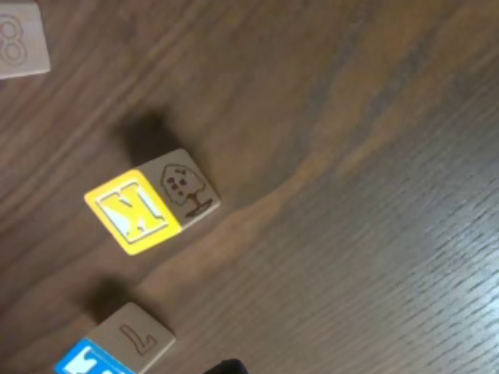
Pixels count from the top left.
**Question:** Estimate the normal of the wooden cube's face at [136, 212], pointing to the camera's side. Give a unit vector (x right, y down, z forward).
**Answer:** (-0.45, 0.34, -0.82)

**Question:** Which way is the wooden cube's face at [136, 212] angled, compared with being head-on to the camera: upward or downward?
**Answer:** Downward.

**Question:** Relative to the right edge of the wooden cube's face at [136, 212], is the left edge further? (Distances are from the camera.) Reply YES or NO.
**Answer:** YES

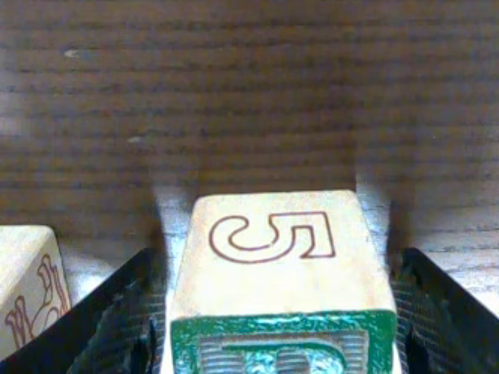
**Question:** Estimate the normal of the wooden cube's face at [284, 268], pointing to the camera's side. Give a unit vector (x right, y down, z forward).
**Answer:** (-0.06, -0.85, -0.53)

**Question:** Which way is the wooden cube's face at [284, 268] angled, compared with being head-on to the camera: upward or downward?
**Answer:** Upward.

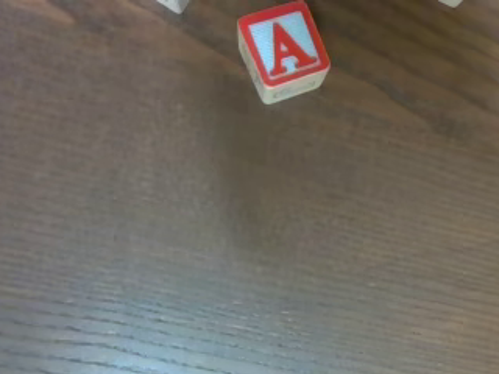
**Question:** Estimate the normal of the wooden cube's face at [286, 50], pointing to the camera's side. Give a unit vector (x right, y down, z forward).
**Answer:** (-0.03, -0.03, -1.00)

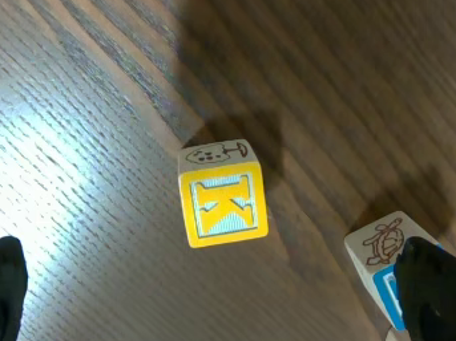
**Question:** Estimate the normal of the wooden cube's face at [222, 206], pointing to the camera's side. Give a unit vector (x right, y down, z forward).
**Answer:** (0.09, 0.32, -0.94)

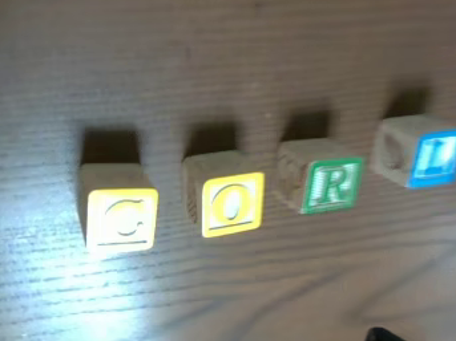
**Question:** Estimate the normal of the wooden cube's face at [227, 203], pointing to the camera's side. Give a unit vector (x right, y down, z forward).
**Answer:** (0.40, 0.34, -0.85)

